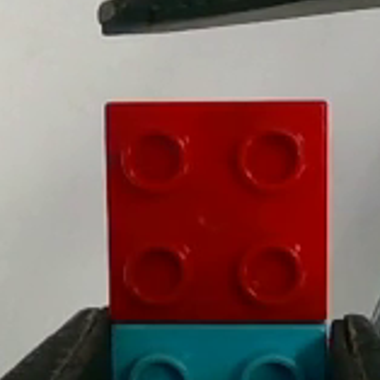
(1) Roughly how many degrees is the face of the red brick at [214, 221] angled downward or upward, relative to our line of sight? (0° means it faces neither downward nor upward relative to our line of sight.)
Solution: 5 degrees downward
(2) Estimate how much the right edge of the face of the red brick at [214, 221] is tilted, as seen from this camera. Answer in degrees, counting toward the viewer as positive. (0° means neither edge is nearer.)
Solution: 2
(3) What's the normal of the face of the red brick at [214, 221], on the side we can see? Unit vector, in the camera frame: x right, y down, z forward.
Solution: [-0.07, 0.05, -1.00]
